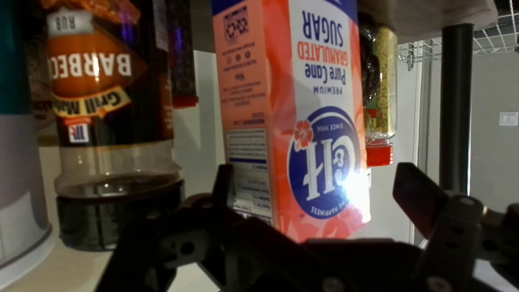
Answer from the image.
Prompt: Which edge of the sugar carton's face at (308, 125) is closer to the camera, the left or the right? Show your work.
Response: Normal (right, down, forward): [0.67, 0.00, -0.74]
Result: Left

